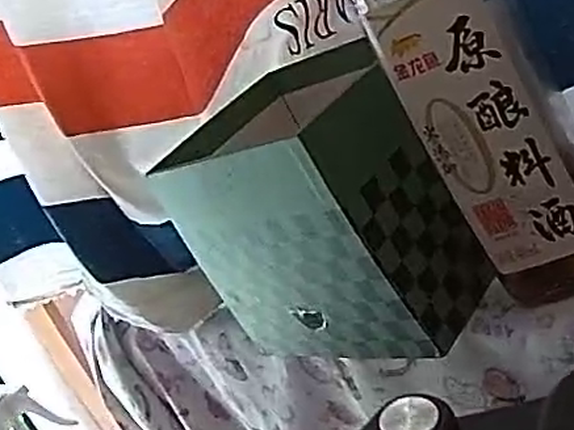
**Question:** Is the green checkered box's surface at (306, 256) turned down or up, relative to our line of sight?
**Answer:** down

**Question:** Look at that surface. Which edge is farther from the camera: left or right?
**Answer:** the left edge

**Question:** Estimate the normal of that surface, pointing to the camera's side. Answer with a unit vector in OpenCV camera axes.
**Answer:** x=-0.61, y=0.60, z=-0.53

